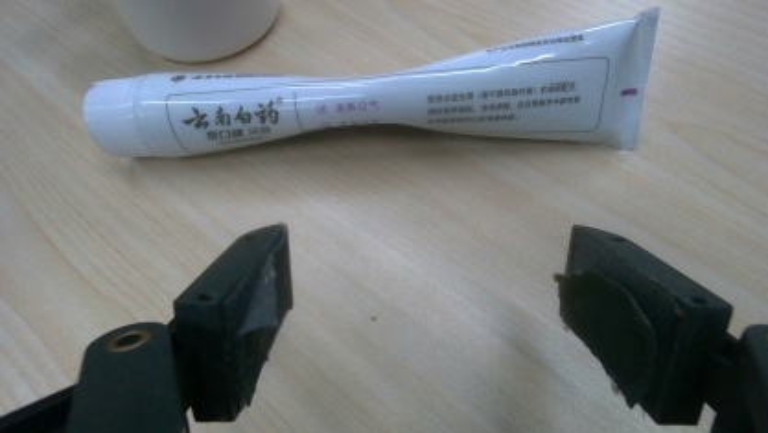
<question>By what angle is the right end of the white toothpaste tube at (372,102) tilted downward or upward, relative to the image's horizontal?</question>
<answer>Upward by 4 deg</answer>
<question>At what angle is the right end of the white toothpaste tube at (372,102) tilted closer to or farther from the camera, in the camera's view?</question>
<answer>Closer to the camera by 3 deg</answer>
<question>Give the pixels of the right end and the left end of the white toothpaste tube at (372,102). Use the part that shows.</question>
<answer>(650,82) and (86,125)</answer>
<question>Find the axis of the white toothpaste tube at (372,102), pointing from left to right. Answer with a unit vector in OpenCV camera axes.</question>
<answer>[1.00, -0.07, -0.03]</answer>
